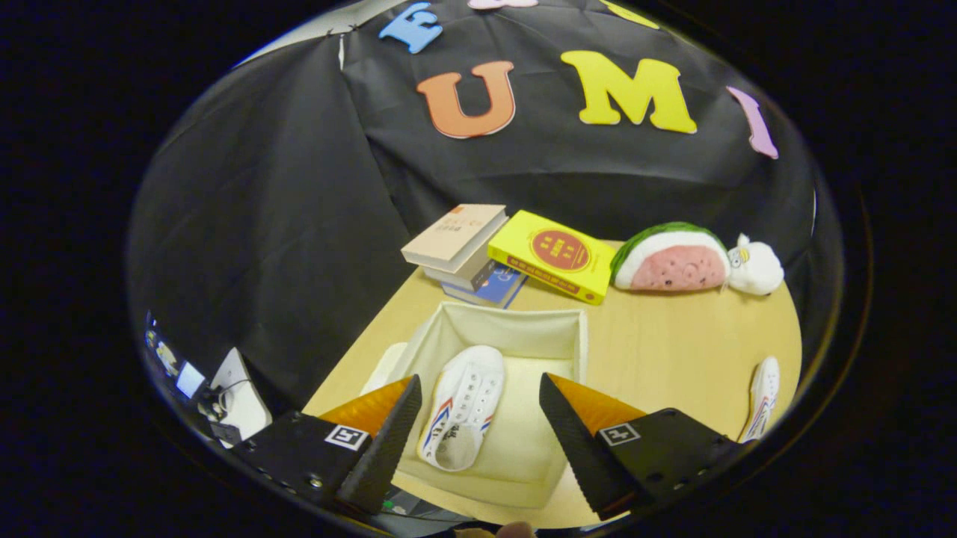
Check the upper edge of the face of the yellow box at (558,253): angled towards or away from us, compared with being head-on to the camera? Away from us.
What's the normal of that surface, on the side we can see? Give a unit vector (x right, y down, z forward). (0.03, -0.62, -0.79)
